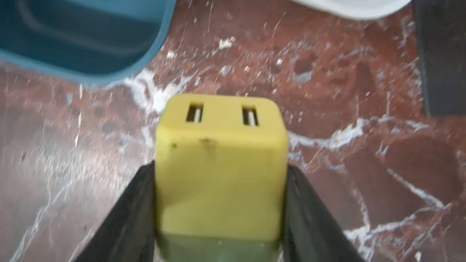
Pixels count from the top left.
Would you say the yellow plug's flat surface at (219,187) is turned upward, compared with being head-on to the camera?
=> No.
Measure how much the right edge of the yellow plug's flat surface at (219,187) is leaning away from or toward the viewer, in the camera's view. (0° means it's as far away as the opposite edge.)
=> 0 degrees.
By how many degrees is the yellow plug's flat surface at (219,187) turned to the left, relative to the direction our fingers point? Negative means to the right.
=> 0
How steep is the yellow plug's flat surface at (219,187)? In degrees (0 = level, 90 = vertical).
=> 9 degrees.
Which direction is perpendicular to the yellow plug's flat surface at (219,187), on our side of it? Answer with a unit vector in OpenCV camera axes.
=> (0.04, 0.45, -0.89)
